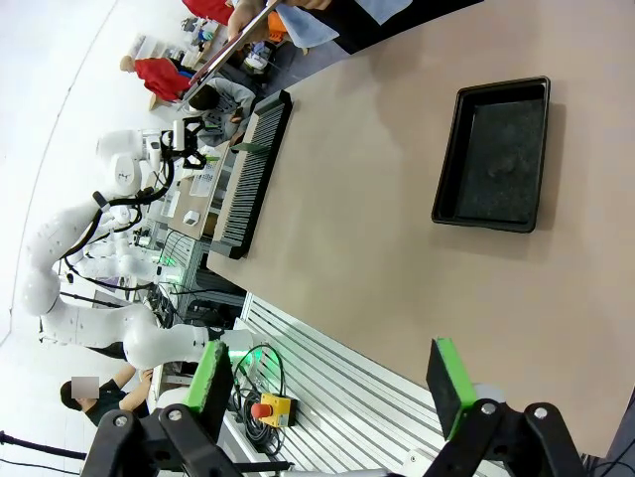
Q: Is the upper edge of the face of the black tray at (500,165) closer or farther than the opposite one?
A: Farther.
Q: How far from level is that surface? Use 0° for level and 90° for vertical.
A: 1°.
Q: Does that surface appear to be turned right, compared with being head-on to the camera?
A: No.
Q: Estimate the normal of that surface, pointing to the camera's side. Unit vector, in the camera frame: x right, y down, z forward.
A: x=-0.79, y=-0.26, z=-0.56
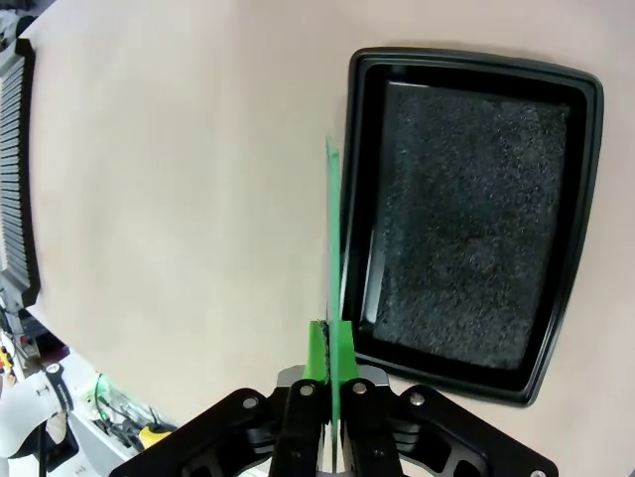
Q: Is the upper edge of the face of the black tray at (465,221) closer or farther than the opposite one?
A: Closer.
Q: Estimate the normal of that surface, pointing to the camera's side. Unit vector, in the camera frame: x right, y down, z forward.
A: x=-0.43, y=0.19, z=-0.88
